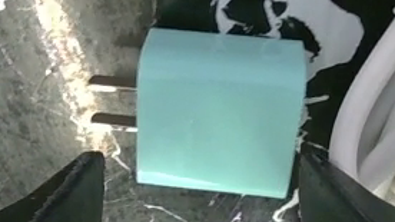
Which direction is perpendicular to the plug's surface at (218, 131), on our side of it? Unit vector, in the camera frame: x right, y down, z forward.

x=-0.14, y=0.46, z=-0.87

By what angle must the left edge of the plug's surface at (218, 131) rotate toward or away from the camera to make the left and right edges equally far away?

turn it toward the camera by 7 degrees

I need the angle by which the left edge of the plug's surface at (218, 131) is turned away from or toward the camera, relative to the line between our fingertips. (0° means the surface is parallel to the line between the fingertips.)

away by 7 degrees

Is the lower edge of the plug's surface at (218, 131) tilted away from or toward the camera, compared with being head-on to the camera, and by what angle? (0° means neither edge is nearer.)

away by 30 degrees

